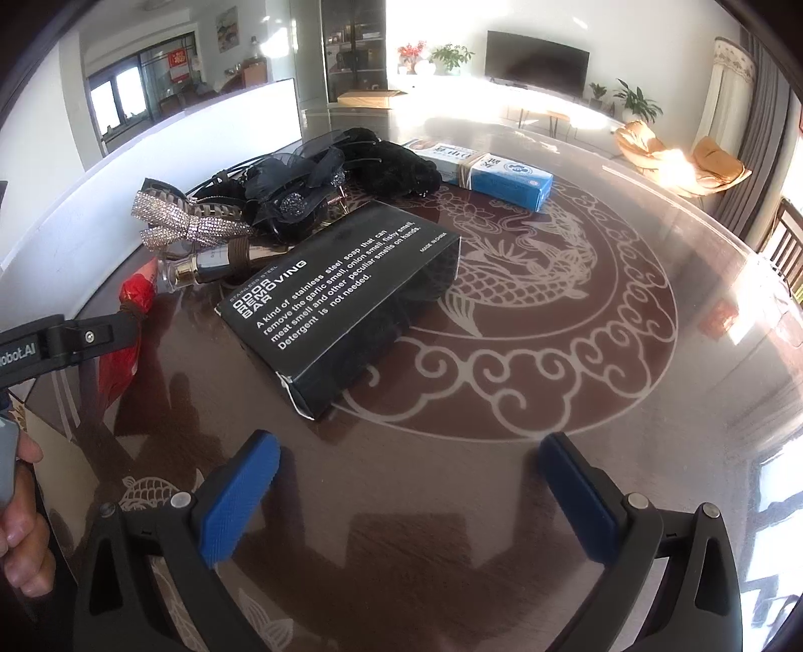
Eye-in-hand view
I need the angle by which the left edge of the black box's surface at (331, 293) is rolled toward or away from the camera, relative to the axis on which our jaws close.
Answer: 0 degrees
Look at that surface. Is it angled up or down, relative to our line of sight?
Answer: up
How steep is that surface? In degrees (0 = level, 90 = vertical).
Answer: 2 degrees
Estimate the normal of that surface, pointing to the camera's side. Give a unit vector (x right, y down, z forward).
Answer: (0.00, -0.60, -0.80)
